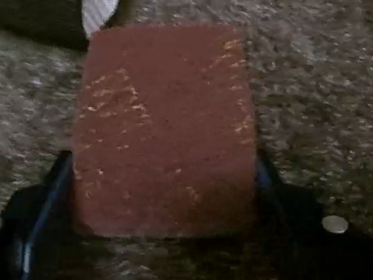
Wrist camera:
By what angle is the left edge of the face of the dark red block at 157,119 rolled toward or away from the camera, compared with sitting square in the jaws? 5° away
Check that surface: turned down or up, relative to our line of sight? up
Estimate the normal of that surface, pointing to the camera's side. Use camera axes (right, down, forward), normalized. (-0.01, -0.42, -0.91)
